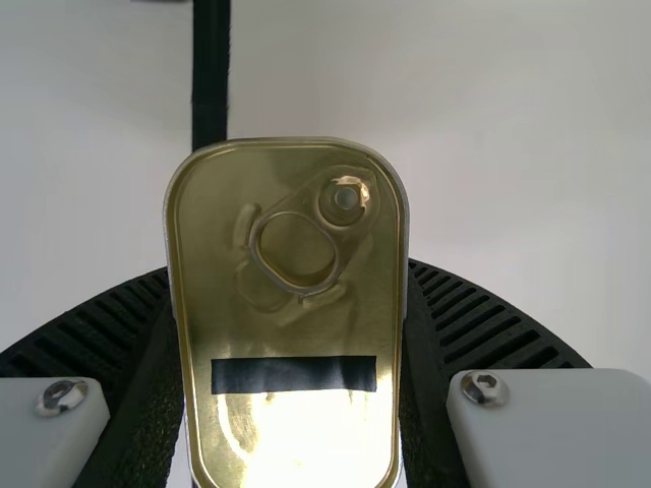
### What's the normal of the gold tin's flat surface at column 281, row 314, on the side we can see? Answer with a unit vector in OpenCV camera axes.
[0.01, 0.14, -0.99]

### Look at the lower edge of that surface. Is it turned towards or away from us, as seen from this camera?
away

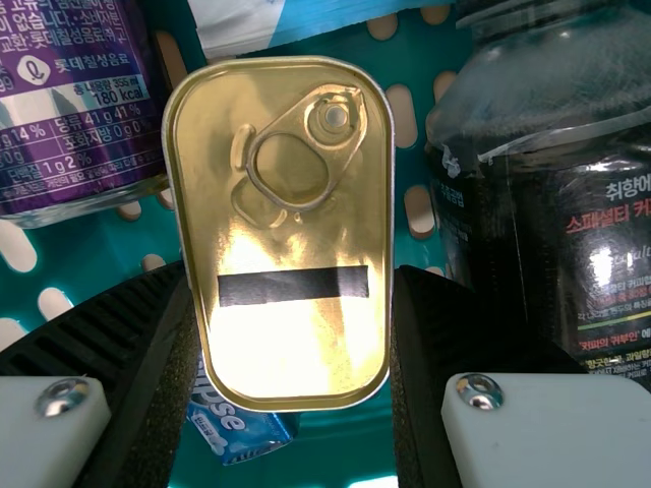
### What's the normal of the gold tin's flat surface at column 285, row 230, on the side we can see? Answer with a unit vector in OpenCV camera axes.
[0.02, 0.31, -0.95]

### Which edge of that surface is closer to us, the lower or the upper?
upper

